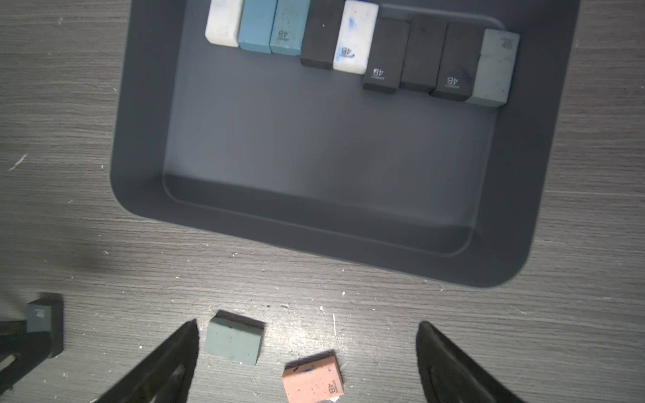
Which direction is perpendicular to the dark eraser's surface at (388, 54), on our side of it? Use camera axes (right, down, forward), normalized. x=-0.01, y=-0.01, z=-1.00
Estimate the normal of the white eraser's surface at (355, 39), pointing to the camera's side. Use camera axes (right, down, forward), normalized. x=-0.02, y=-0.01, z=-1.00
